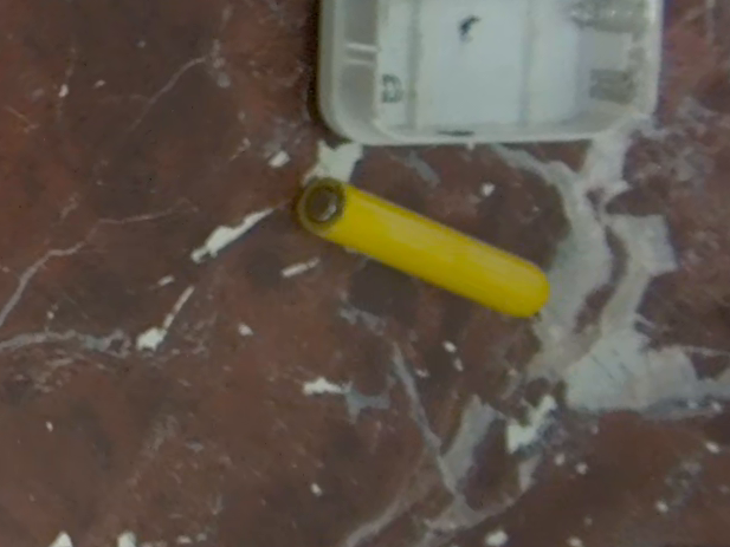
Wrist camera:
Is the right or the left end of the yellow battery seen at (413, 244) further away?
right
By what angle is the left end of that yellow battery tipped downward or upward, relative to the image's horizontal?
up by 24 degrees
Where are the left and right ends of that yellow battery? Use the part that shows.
(300, 195) and (546, 302)
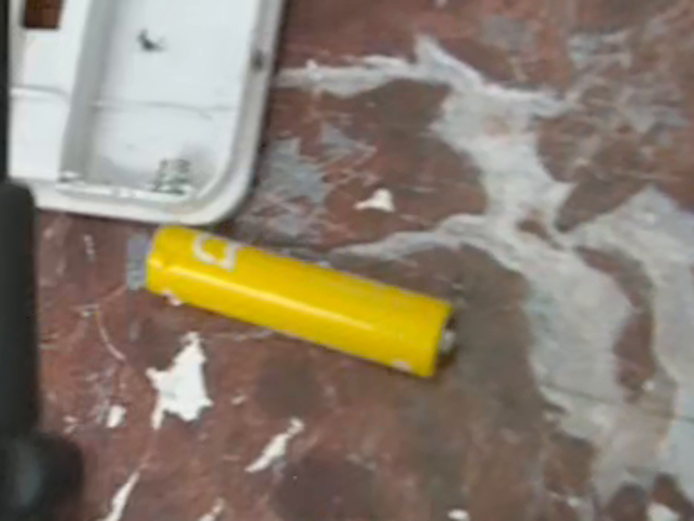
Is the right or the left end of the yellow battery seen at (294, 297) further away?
left
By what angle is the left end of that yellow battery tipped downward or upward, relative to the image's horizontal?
up by 17 degrees
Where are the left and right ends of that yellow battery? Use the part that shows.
(148, 251) and (450, 346)
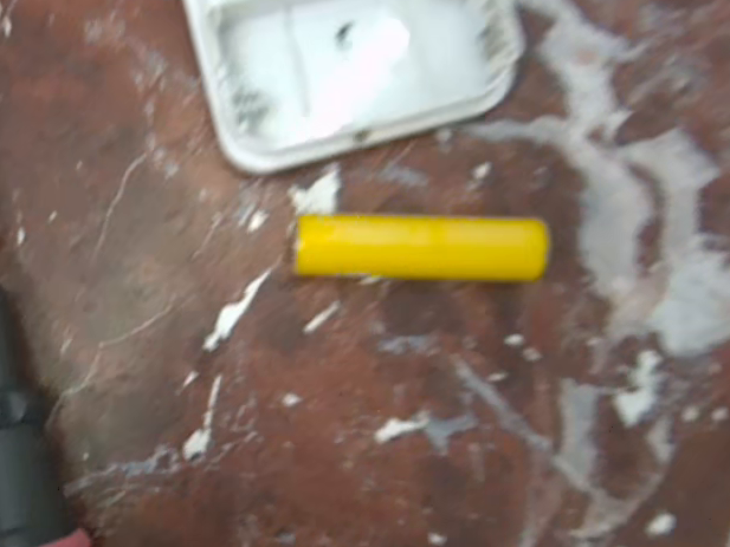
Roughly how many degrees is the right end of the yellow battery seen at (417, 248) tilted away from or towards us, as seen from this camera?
away by 17 degrees
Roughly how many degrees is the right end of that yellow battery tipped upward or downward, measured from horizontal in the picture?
down by 2 degrees
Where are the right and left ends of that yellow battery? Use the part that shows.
(549, 252) and (296, 244)
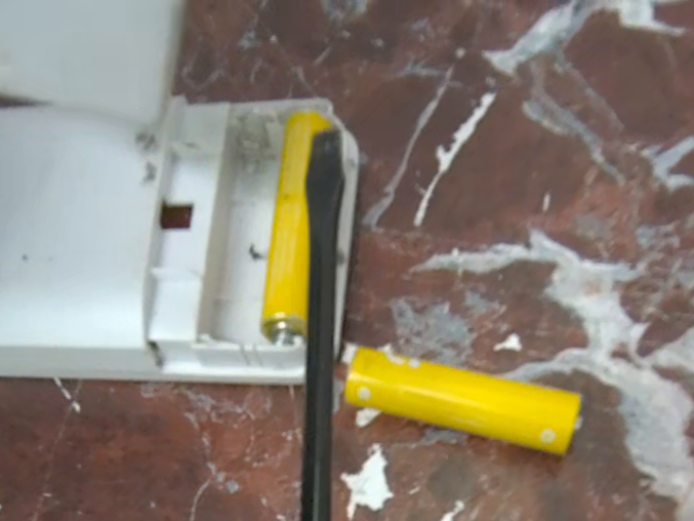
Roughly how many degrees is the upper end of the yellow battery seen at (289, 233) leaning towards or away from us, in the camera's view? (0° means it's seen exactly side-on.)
away by 39 degrees
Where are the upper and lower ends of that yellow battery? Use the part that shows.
(298, 109) and (282, 342)
